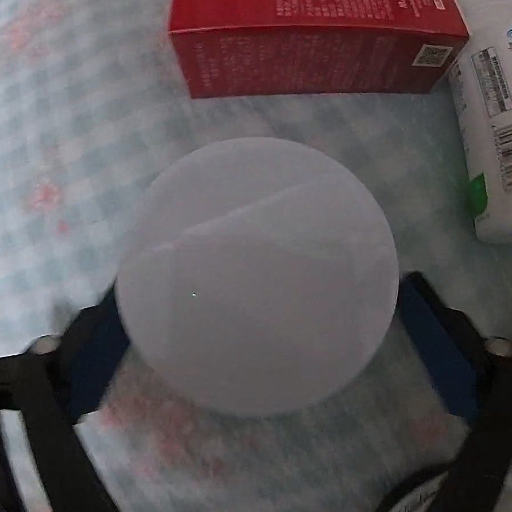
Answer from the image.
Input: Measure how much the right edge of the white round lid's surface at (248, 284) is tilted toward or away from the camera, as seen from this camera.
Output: Toward by 3 deg.
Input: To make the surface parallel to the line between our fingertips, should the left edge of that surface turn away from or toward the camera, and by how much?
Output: 0 deg.
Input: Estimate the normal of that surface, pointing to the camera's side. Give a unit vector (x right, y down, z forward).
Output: [-0.03, 0.02, -1.00]
